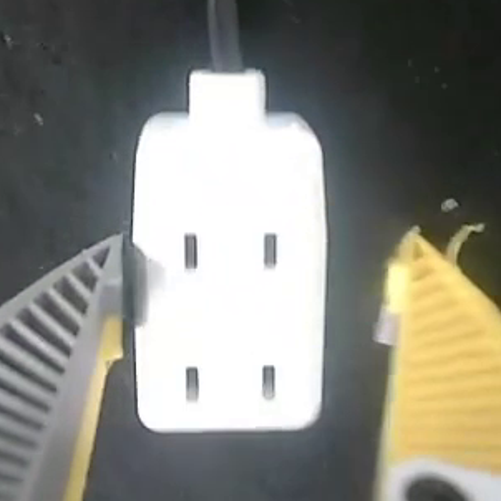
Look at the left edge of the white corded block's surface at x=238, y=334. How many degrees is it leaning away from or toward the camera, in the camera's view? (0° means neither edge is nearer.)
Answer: toward by 5°
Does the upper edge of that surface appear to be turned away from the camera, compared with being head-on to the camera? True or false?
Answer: false
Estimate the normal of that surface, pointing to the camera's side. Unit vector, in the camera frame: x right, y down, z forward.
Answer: [0.09, 0.36, -0.93]
